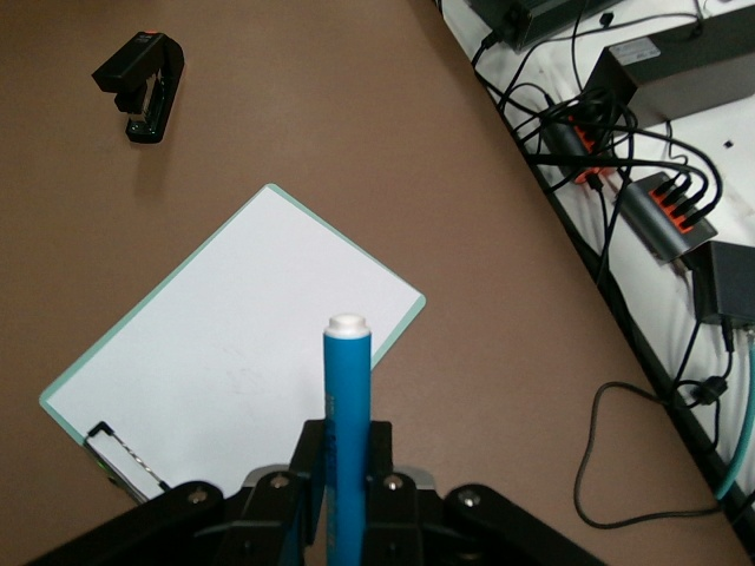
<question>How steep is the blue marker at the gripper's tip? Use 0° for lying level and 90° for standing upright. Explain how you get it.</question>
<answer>Ends: lower (343, 565); upper (350, 314)
Axis, upper to lower (right, down, forward): (-0.03, 1.00, 0.03)
Up: (0.03, -0.38, -0.93)
Result: 24°</answer>
